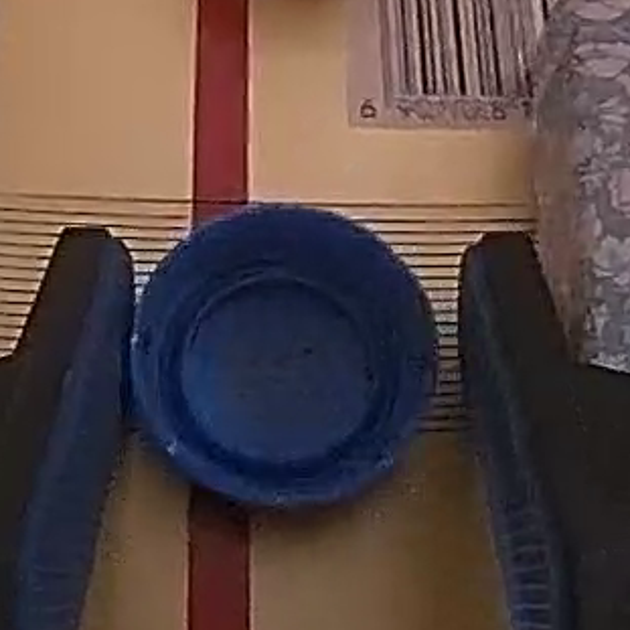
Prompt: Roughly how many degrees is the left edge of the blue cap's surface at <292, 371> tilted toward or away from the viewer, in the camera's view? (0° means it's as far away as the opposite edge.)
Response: toward the viewer by 2 deg

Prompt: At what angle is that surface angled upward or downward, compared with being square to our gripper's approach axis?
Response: upward by 38 deg

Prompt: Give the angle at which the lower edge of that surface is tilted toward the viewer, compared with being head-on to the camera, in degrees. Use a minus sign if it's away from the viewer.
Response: 3

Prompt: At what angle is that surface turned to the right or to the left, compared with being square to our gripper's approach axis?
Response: to the right by 2 deg

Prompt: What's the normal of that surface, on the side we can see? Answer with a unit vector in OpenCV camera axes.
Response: [0.05, -0.10, -0.99]

